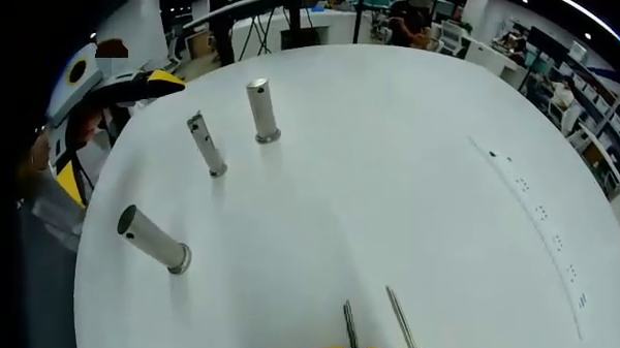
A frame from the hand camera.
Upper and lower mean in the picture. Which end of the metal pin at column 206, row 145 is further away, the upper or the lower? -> The lower end.
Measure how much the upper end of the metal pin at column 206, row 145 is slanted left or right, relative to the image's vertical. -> Left by 27 degrees.
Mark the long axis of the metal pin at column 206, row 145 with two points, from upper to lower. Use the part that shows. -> column 191, row 115 and column 222, row 174
